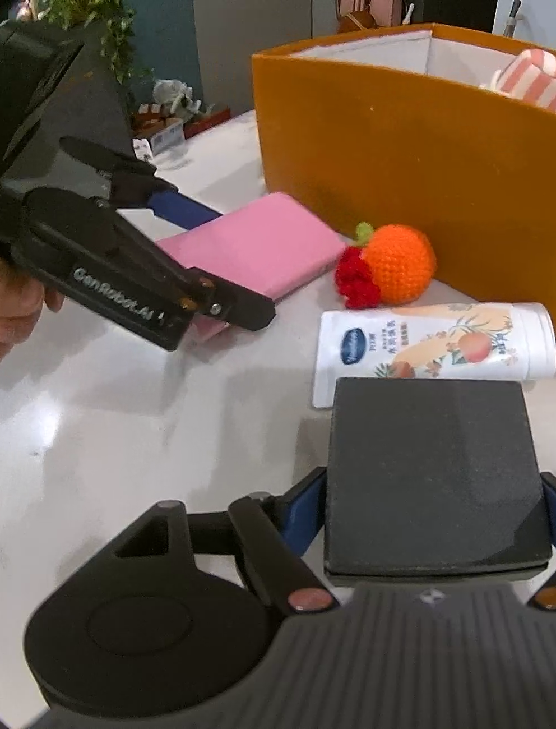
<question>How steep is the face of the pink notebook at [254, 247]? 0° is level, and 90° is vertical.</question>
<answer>18°</answer>
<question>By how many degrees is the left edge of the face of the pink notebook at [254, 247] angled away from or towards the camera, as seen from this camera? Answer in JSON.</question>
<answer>{"direction": "towards", "degrees": 6}</answer>
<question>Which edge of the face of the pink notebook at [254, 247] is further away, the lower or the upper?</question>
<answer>upper</answer>
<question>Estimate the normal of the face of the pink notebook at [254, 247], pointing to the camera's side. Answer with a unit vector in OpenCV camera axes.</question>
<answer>(0.09, -0.51, -0.86)</answer>
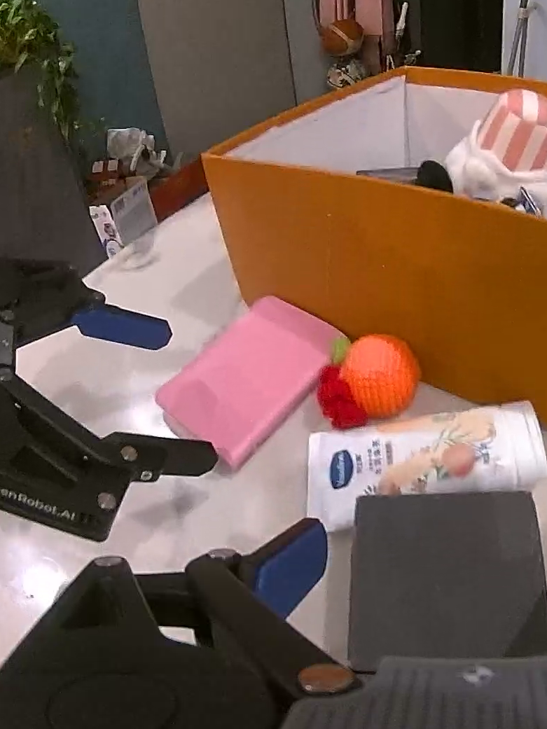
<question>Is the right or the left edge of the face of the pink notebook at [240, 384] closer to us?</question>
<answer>right</answer>
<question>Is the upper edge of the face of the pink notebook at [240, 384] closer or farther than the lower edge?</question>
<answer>farther</answer>
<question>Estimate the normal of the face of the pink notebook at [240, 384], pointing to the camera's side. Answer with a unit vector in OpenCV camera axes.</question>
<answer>(-0.19, -0.65, -0.74)</answer>
